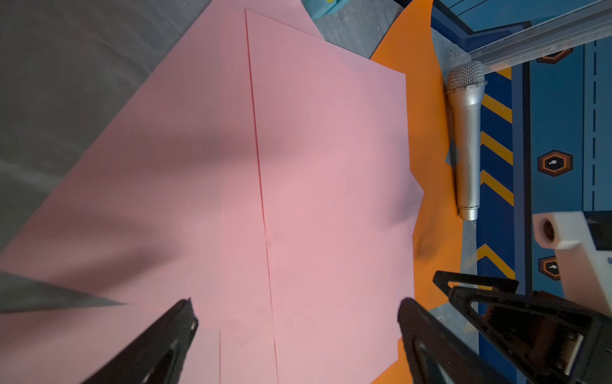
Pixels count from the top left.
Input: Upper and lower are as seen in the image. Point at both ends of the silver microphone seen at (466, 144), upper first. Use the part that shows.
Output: (463, 63) and (468, 220)
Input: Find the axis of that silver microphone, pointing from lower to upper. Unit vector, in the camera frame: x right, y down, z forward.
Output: [-0.22, -0.93, -0.28]
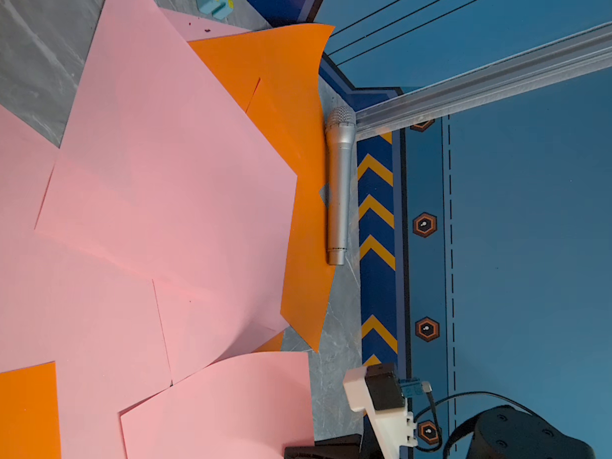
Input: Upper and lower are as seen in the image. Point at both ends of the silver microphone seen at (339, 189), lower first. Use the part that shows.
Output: (336, 265) and (343, 105)
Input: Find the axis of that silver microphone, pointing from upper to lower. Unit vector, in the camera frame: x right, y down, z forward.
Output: [-0.03, 0.99, -0.11]
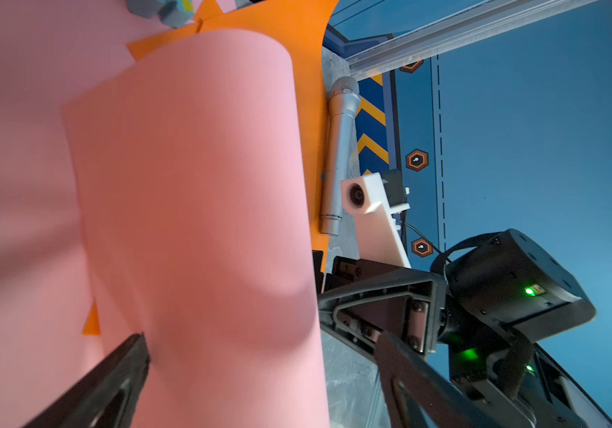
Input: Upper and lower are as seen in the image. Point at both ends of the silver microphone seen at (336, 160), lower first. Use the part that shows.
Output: (327, 234) and (347, 76)
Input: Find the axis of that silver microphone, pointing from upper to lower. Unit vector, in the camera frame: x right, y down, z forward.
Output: [-0.14, 0.98, -0.13]
